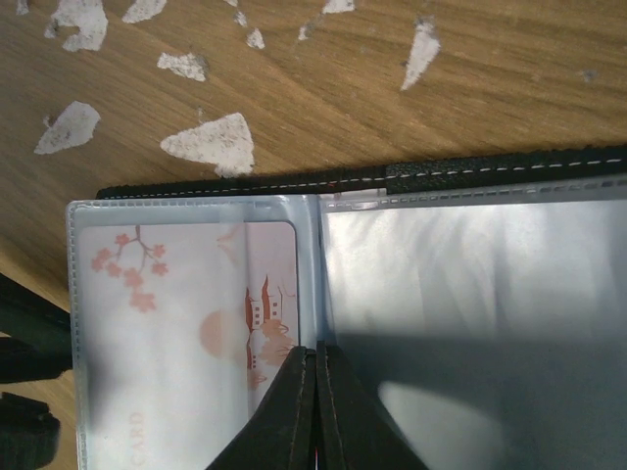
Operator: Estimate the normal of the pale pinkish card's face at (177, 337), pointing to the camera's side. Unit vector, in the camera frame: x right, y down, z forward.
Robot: x=-0.05, y=0.05, z=-1.00
